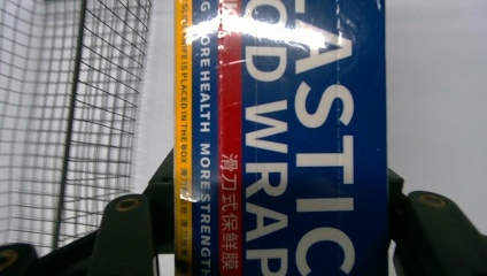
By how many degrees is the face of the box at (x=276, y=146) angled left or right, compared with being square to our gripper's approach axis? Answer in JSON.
{"direction": "left", "degrees": 2}
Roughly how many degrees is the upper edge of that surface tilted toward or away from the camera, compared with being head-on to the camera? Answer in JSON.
{"direction": "toward", "degrees": 3}
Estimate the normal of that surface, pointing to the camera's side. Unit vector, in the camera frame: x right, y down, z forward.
(-0.02, 0.02, -1.00)
